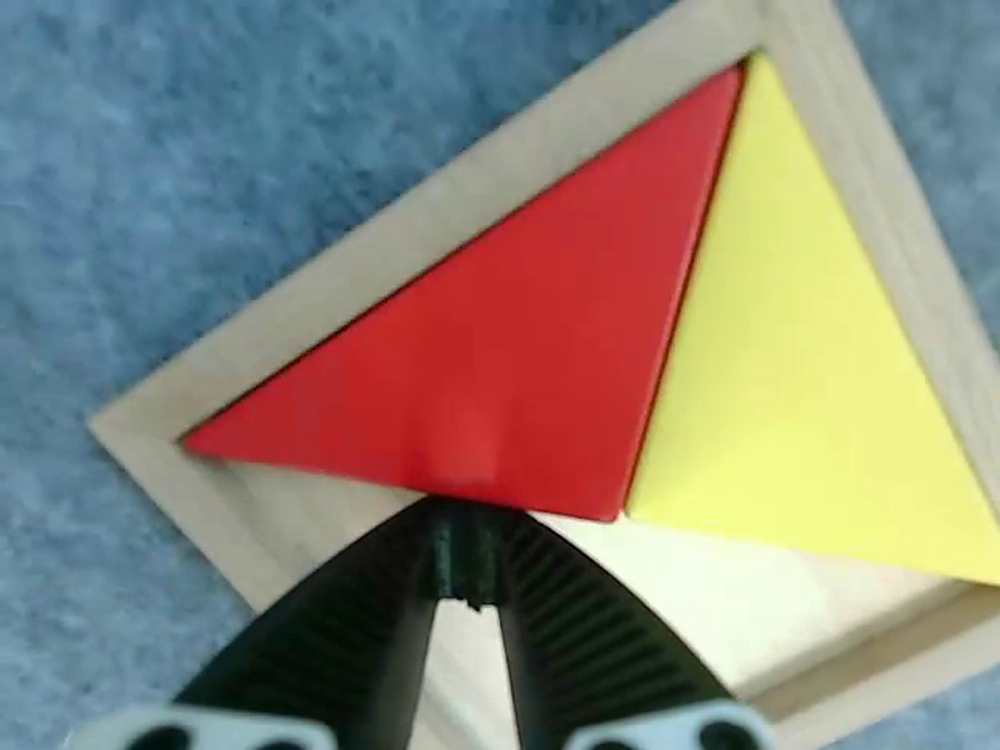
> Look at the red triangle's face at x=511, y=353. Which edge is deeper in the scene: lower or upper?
The lower edge.
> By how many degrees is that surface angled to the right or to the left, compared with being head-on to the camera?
To the left by 1 degree.
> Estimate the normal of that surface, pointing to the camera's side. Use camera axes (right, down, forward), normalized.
(-0.03, 0.33, -0.94)
